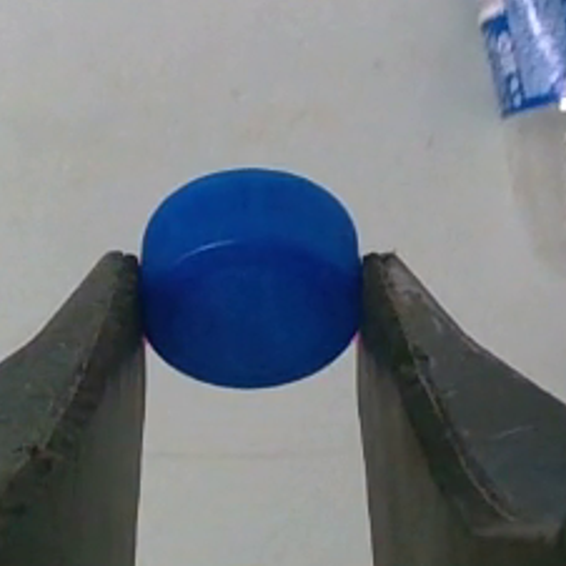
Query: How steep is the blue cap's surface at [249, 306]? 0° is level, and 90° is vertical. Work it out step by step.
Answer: Normal (right, down, forward): (0.05, 0.53, -0.85)
Up: (0.37, -0.01, -0.93)
Result: 37 degrees.
